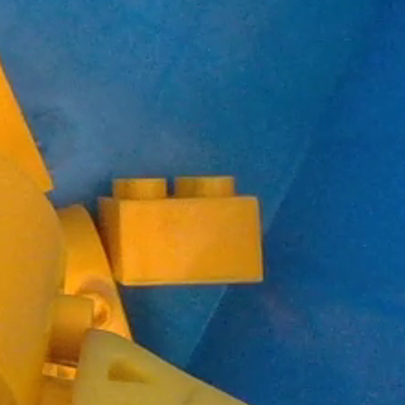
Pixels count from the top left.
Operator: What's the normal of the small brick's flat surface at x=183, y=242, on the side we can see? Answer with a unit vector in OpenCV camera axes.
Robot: [0.27, 0.03, -0.96]
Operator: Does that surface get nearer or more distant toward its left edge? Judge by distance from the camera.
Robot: nearer
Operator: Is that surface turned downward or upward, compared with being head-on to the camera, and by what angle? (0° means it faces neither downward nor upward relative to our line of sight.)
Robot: down by 5 deg
